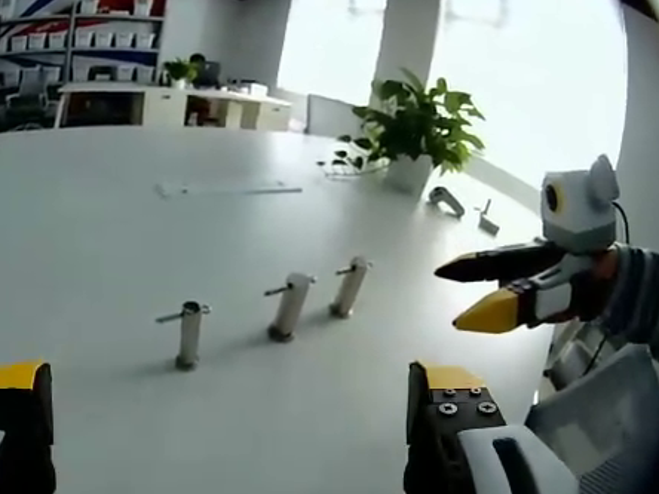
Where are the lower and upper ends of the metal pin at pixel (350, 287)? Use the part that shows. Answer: (338, 317) and (361, 257)
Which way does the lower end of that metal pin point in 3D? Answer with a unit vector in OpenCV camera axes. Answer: x=-0.25, y=0.85, z=0.45
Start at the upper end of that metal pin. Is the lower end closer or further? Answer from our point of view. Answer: further
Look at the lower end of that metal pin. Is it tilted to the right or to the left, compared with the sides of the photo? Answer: left
